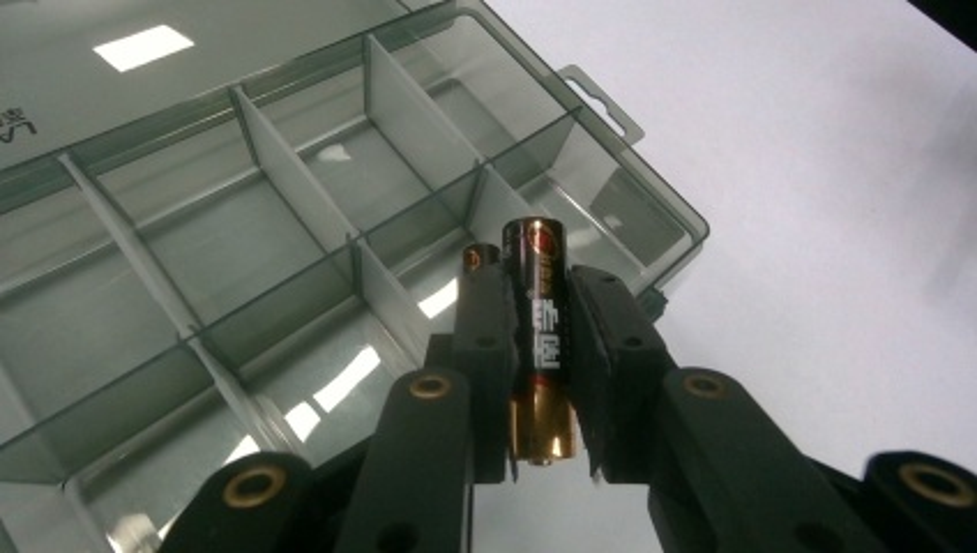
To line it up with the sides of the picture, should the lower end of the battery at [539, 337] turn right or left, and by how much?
turn it 2 degrees left

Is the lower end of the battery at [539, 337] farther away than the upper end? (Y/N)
N

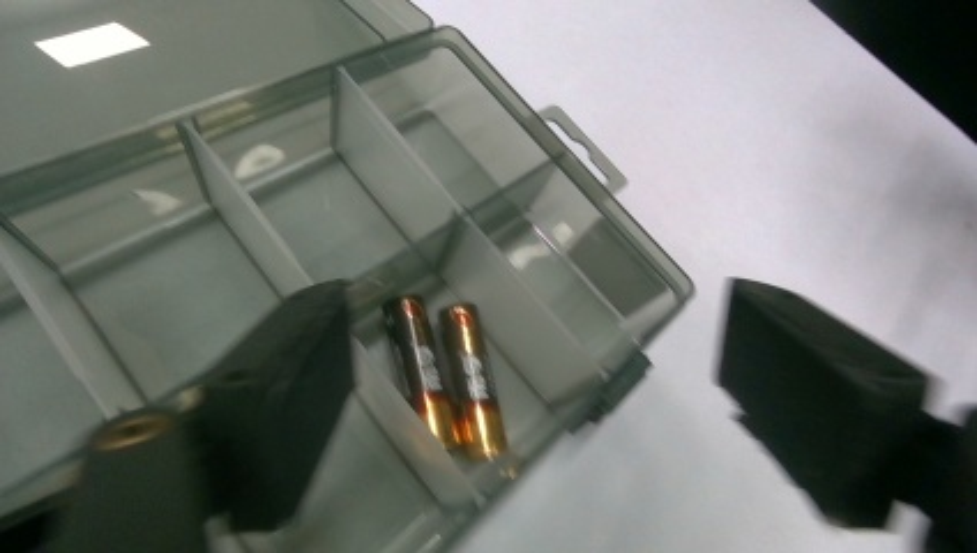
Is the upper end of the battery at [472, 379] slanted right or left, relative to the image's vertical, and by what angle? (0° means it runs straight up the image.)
11 degrees left

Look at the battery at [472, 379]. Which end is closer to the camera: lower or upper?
the lower end

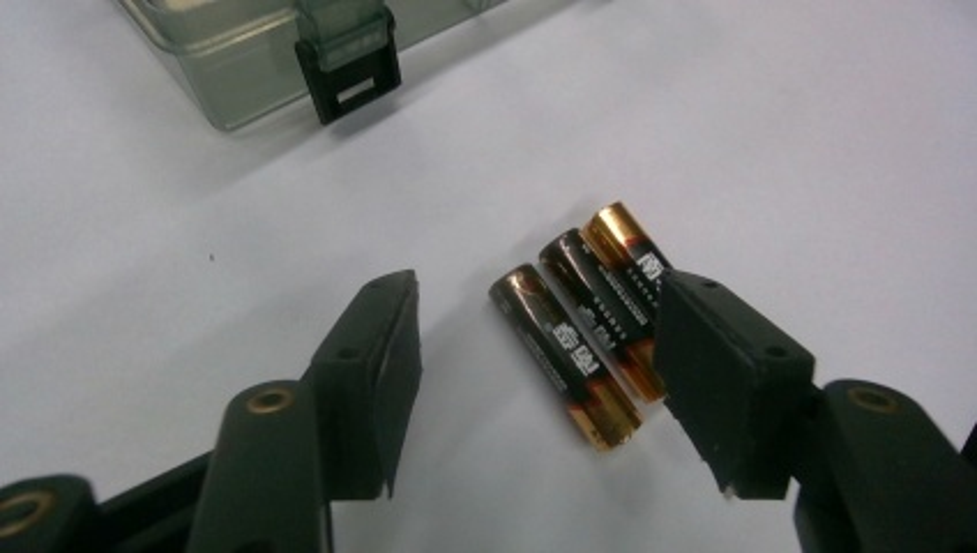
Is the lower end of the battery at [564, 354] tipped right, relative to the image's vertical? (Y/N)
Y

